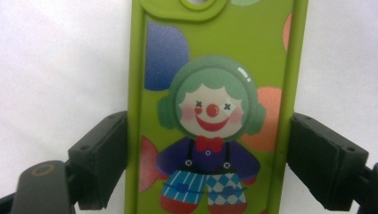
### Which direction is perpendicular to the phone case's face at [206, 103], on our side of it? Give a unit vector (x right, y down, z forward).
[-0.01, 0.12, -0.99]

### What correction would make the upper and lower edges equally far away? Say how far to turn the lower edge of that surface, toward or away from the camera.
turn it toward the camera by 6 degrees

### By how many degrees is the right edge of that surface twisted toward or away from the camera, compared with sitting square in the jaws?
toward the camera by 1 degree

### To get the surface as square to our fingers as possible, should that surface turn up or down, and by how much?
turn it down by 11 degrees

